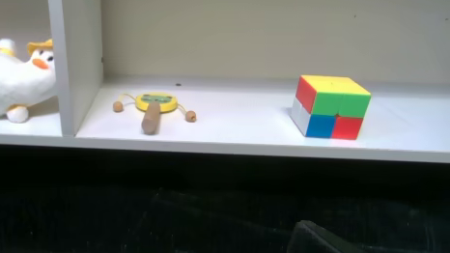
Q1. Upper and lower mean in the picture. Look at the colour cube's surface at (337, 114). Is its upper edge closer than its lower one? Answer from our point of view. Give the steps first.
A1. Normal (right, down, forward): [0.06, 0.50, -0.87]
Result: yep

